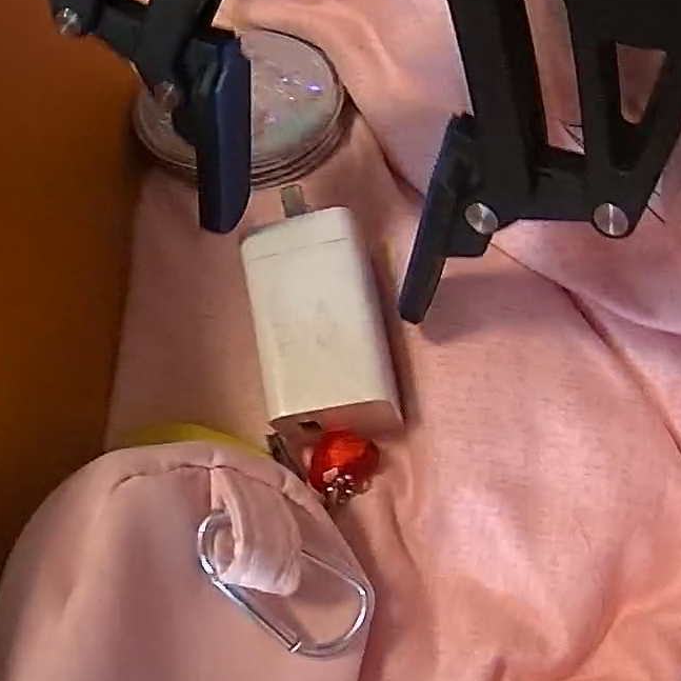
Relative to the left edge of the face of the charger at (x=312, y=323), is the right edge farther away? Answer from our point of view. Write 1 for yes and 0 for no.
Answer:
0
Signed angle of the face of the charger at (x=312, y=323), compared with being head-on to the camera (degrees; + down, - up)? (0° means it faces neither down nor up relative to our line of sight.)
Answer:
-25
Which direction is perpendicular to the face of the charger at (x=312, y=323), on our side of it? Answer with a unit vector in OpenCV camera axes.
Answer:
[-0.18, -0.39, -0.90]
